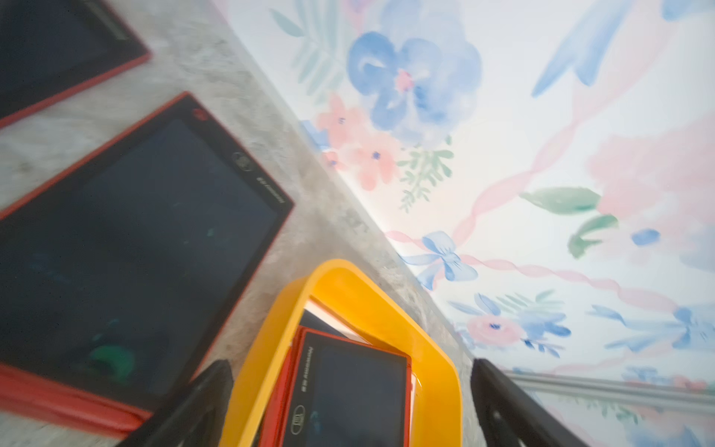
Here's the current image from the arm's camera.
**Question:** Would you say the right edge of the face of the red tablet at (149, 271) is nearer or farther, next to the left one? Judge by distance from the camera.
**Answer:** Farther

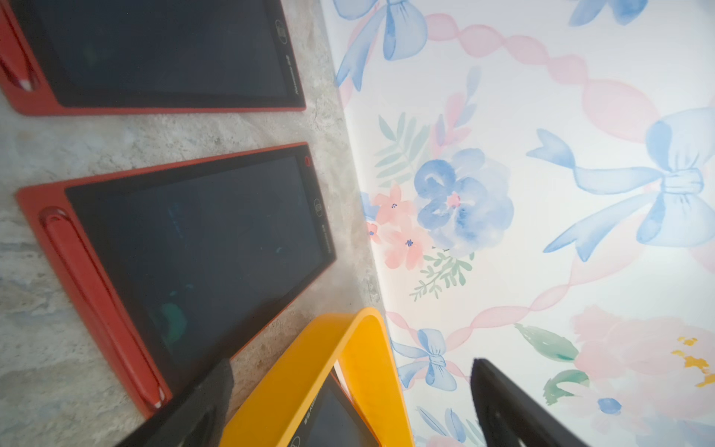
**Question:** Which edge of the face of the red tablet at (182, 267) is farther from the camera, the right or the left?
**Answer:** Right

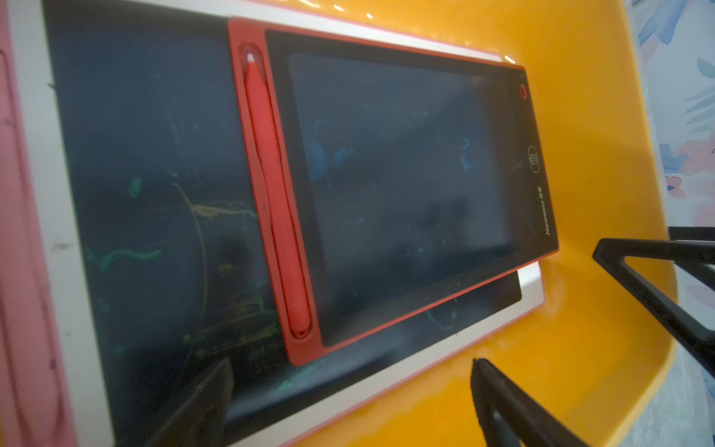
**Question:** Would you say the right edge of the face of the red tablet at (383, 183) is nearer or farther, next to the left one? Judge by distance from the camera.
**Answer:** Farther

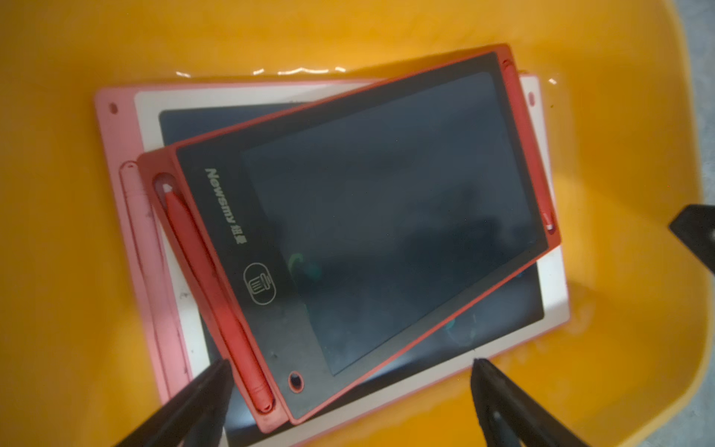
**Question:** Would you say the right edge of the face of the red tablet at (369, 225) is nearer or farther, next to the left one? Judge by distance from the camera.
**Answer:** Farther

